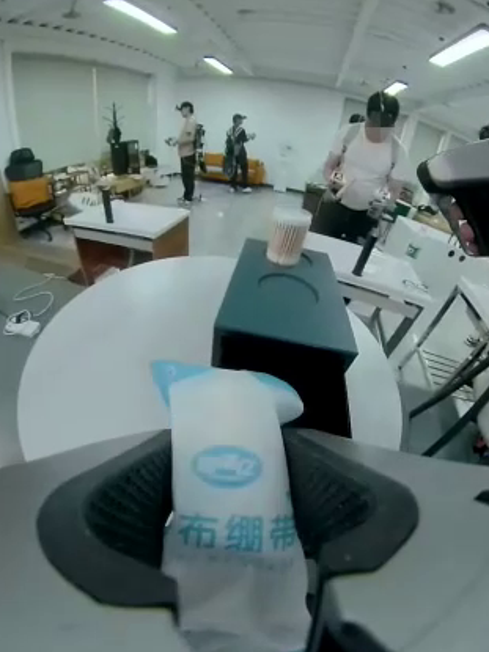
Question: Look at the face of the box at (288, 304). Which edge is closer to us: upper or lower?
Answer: the lower edge

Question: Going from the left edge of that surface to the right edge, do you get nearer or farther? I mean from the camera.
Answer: farther

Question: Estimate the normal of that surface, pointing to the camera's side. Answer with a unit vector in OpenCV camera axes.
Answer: x=0.12, y=-0.72, z=-0.68

